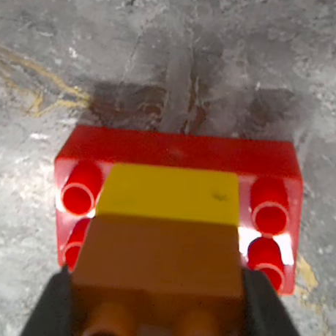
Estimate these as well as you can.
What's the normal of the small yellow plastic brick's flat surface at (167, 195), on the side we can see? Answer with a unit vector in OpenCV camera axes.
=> x=0.02, y=-0.85, z=-0.53
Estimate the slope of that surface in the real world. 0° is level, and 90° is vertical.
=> 87 deg
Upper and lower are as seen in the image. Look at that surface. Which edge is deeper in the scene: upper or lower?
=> Upper
